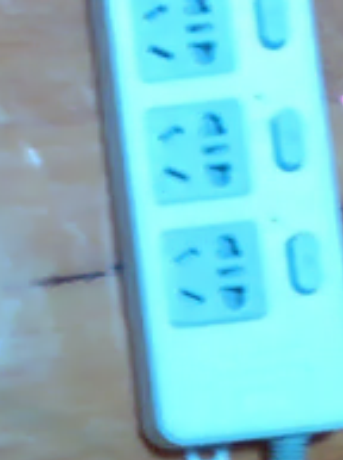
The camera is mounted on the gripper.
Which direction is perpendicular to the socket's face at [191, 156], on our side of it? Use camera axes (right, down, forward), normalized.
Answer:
(0.19, -0.20, -0.96)
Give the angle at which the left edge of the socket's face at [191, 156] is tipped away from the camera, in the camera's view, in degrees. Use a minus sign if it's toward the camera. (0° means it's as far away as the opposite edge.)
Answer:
-12
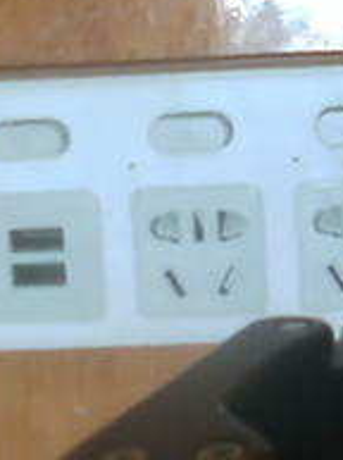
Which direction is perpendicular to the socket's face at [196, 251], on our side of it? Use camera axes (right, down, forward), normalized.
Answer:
(-0.26, 0.25, -0.93)
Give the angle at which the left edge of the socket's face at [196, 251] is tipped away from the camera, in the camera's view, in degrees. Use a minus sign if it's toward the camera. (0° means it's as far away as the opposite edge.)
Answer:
14
